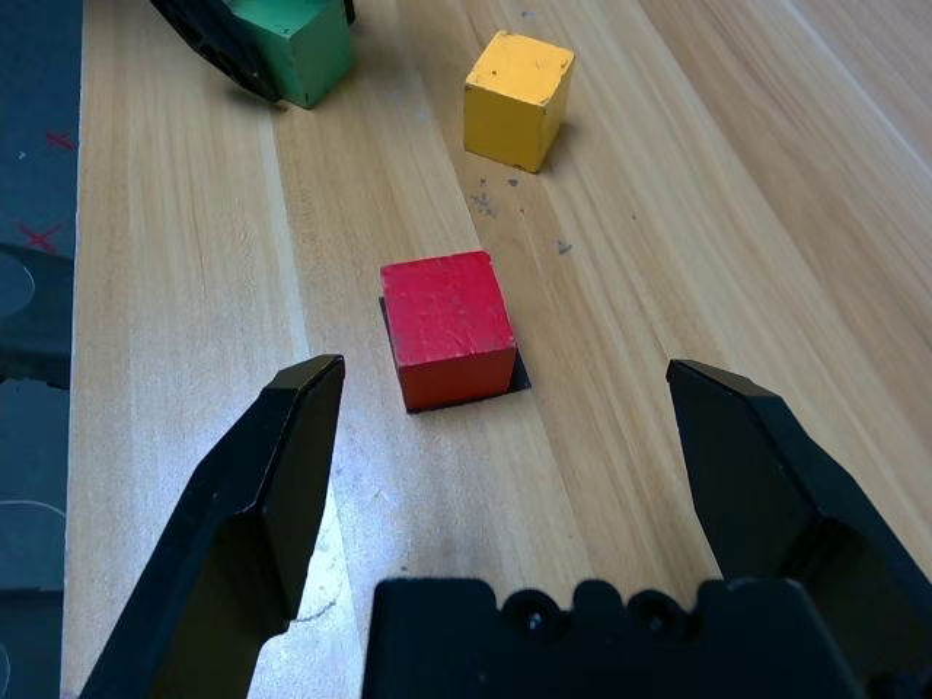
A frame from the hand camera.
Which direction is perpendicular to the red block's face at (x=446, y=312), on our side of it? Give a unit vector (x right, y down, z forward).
x=0.04, y=-0.43, z=-0.90
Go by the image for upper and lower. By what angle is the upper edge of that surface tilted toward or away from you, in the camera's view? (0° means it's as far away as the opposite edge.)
away by 29°
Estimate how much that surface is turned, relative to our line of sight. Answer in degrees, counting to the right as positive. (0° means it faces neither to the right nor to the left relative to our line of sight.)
1
